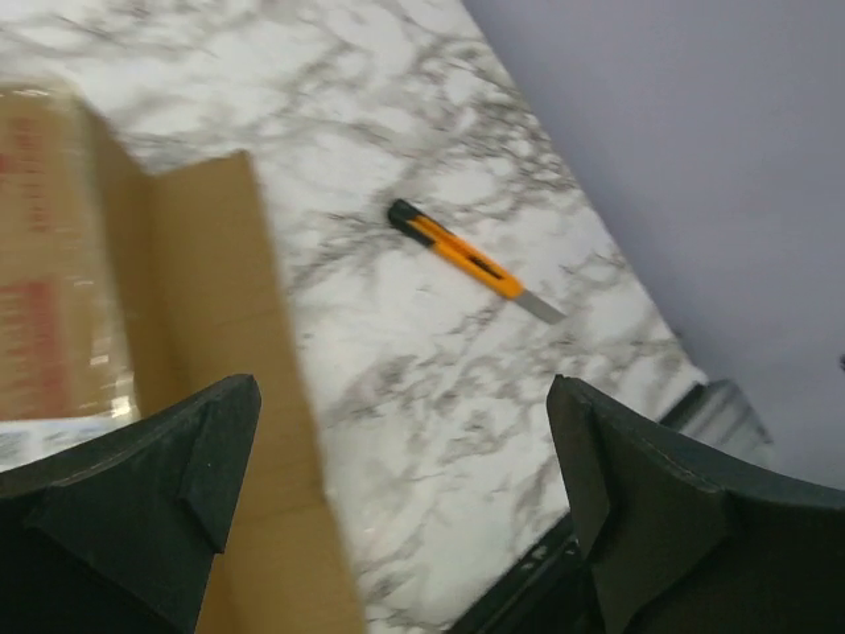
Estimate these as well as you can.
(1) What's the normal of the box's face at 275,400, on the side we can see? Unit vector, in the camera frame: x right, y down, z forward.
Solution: (-0.04, -0.13, -0.99)
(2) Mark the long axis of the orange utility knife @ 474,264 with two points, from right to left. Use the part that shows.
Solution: 560,321 and 389,207
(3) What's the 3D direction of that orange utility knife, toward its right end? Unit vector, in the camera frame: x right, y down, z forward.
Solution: (0.82, 0.49, 0.29)
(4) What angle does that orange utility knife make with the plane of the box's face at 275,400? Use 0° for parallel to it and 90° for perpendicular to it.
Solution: 23 degrees
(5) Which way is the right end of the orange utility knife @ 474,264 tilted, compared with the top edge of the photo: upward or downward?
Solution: down
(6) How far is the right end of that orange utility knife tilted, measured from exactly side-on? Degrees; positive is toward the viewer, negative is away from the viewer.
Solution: -19
